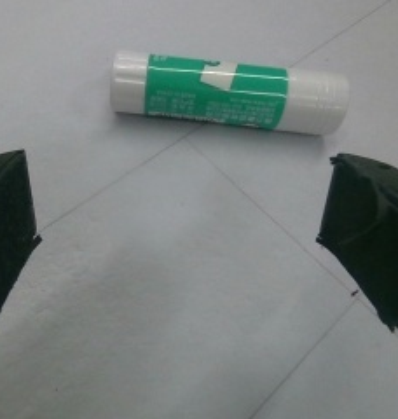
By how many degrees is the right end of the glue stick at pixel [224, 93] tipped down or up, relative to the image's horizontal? 7° down.
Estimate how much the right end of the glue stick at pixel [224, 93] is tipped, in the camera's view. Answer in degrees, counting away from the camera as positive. 7
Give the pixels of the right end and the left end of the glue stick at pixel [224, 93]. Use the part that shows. [346, 108] and [111, 79]
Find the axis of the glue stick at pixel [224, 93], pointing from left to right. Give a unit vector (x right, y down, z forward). (0.99, 0.13, 0.10)
